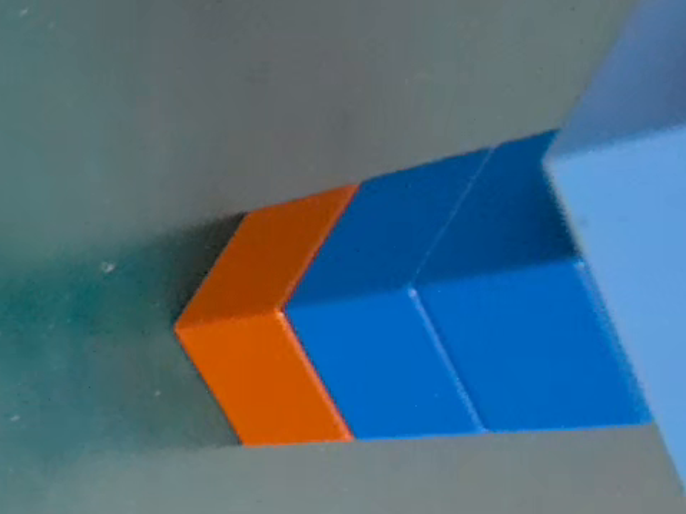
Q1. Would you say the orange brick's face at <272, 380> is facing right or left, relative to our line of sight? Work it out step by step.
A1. Normal (right, down, forward): (-0.39, 0.59, -0.70)
Result: Left

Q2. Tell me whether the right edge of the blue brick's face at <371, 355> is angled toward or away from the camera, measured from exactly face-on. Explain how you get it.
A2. Normal (right, down, forward): (-0.43, 0.55, -0.72)
Result: Toward

